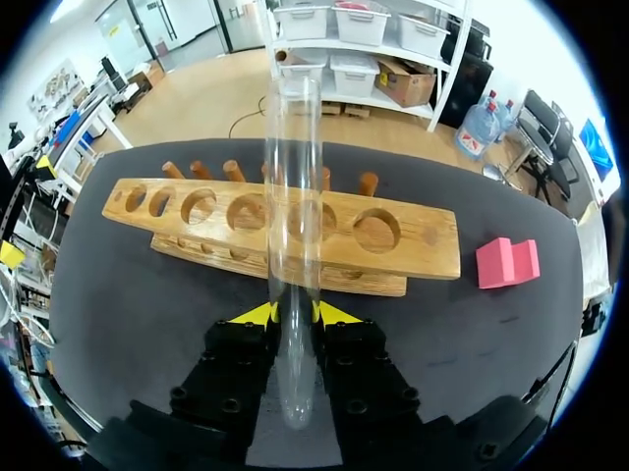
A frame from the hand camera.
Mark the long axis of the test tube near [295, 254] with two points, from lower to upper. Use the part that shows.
[297, 429] and [296, 77]
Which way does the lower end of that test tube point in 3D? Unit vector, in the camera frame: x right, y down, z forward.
x=0.00, y=1.00, z=0.04
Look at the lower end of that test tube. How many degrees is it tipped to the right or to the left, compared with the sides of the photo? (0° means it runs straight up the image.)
0°.
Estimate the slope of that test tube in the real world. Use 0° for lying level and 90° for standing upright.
23°.
